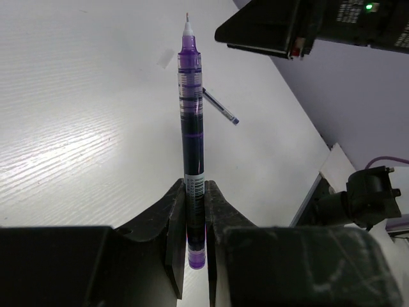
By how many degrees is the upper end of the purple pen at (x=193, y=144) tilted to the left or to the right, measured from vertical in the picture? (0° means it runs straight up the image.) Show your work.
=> Ends: upper (x=188, y=14); lower (x=197, y=269)
Result: 2° left
